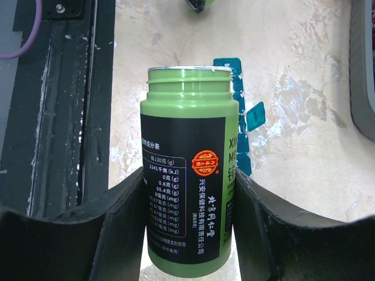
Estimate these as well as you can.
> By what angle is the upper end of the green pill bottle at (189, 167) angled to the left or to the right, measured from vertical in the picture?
0°
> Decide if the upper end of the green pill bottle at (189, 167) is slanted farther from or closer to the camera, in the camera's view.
closer
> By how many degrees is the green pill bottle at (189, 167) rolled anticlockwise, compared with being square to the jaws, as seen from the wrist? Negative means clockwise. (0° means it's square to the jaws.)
-1
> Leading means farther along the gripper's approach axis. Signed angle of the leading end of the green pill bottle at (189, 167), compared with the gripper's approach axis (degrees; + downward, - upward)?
-52
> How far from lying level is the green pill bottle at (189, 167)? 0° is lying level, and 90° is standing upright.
27°
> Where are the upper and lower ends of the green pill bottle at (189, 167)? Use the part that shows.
(189, 66) and (188, 277)
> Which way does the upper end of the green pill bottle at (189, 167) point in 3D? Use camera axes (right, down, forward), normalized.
(0.00, -0.98, -0.19)
